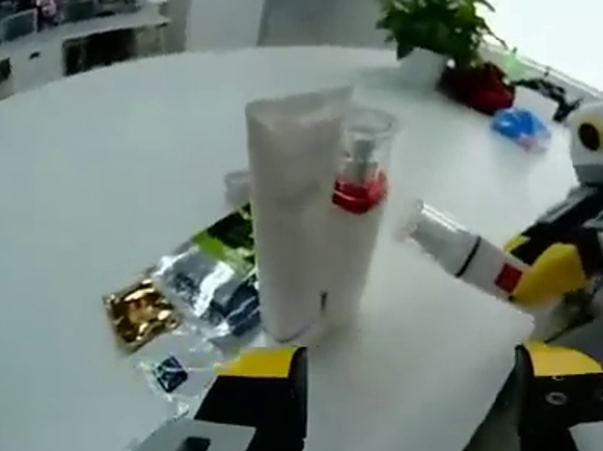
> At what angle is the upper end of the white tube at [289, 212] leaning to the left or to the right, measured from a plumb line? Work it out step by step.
Ends: upper [300, 83]; lower [290, 341]
Axis, lower to upper (right, down, forward): (0.05, -0.81, -0.58)
Up: (0.07, -0.78, -0.63)
Result: left by 2°
